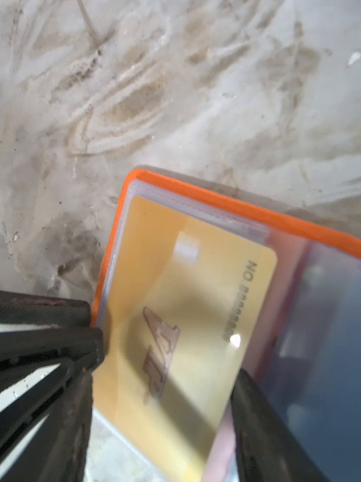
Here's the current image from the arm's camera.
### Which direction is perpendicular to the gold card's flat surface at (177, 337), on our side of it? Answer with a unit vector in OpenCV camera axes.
x=-0.44, y=0.10, z=-0.89

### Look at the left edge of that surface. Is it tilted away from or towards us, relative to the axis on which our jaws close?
Away

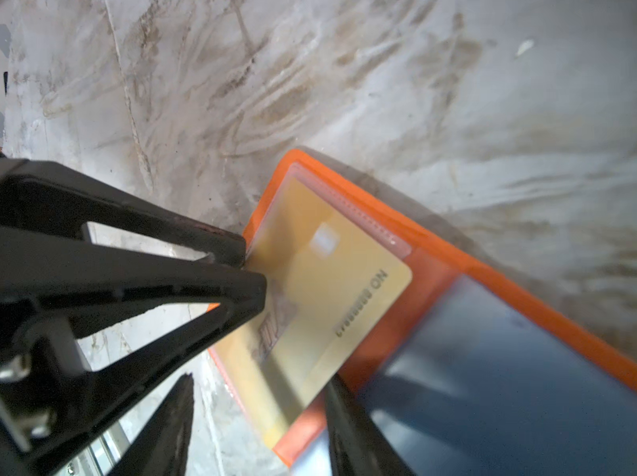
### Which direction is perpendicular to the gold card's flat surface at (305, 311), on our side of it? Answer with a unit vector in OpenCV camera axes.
x=-0.47, y=-0.07, z=-0.88

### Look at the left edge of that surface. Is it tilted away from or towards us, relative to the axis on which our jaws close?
Away

